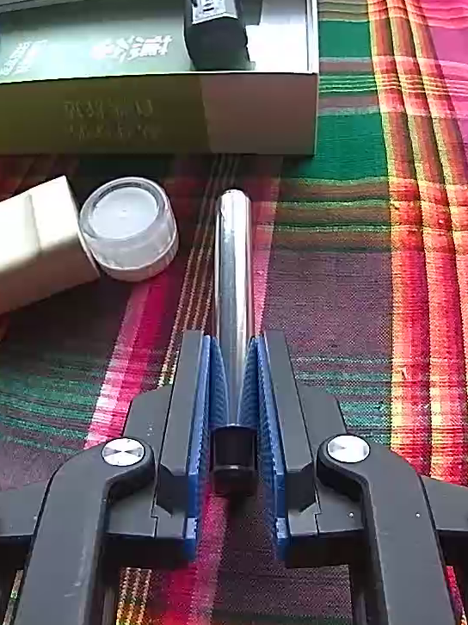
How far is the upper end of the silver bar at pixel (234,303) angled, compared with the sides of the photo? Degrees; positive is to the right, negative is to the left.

0

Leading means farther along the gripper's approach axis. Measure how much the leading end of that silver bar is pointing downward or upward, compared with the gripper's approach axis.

38° upward

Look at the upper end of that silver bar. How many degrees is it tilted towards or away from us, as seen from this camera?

29° away from us

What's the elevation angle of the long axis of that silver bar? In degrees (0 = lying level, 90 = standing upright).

4°

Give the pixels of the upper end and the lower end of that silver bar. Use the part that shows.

(233,189) and (234,417)

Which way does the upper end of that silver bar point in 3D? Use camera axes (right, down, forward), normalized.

x=0.00, y=-0.90, z=0.44

